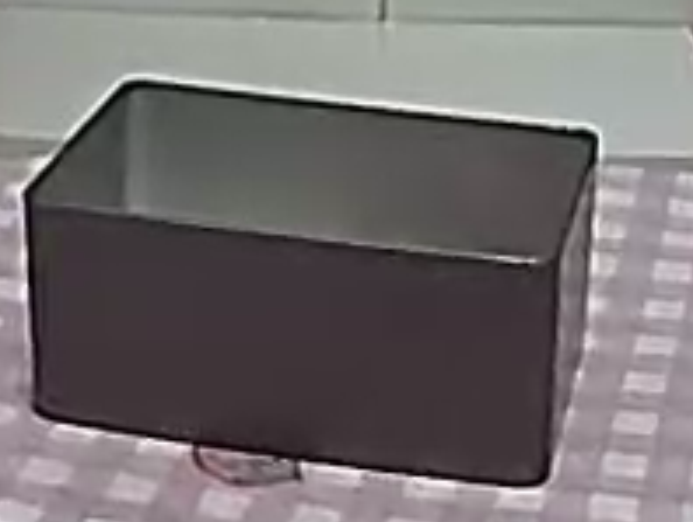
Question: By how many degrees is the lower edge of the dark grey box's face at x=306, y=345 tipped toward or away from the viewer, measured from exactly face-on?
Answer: 27° away from the viewer

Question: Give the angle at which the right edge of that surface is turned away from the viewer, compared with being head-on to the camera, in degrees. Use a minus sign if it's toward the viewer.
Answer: -15

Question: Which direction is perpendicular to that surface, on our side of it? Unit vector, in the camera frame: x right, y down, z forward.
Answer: x=-0.21, y=0.41, z=-0.89

